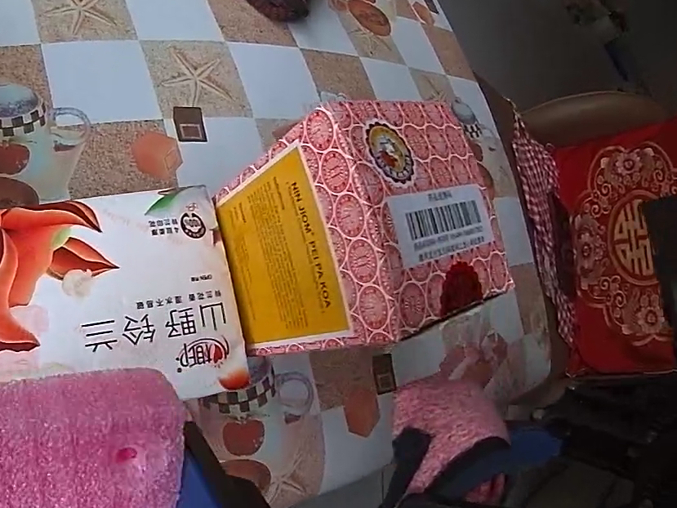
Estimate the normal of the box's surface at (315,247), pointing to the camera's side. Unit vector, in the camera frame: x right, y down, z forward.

[-0.73, 0.15, -0.67]

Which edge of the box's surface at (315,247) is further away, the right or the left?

Left

